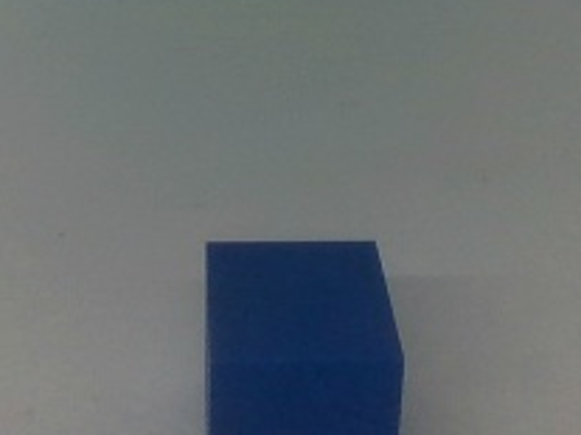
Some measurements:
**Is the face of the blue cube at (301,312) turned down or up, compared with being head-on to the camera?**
up

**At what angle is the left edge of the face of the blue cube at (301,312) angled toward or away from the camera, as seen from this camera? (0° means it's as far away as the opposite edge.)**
2° toward the camera

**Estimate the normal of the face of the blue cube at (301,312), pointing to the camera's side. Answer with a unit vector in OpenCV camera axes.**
x=0.02, y=-0.80, z=-0.60

